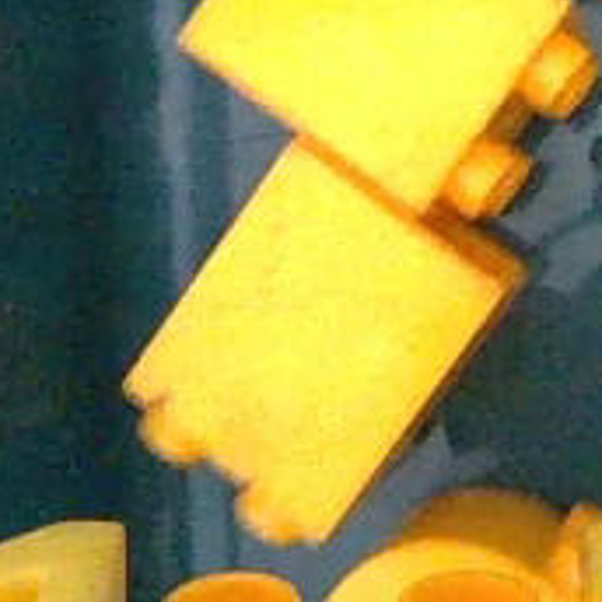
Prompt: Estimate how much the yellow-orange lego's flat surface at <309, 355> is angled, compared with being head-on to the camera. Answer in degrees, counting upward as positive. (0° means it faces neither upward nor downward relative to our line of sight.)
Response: -7

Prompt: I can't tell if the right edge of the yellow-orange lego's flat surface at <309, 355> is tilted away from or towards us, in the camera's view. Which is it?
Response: towards

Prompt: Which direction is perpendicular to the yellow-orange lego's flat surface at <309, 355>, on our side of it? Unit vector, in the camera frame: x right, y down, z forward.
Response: x=-0.25, y=0.09, z=-0.96

